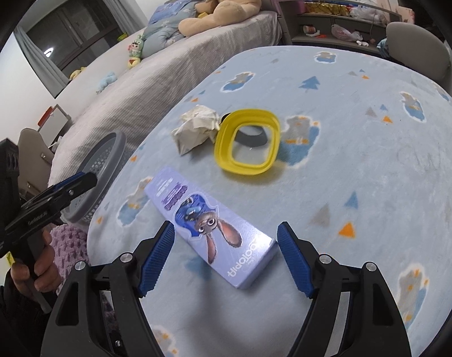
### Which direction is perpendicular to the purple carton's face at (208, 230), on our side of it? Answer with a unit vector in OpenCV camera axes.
(-0.37, -0.52, -0.77)

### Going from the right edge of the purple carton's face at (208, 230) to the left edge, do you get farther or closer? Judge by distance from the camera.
Farther.

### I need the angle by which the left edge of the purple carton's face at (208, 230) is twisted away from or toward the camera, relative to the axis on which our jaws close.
Away by 22°.

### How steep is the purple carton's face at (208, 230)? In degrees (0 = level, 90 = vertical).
1°.

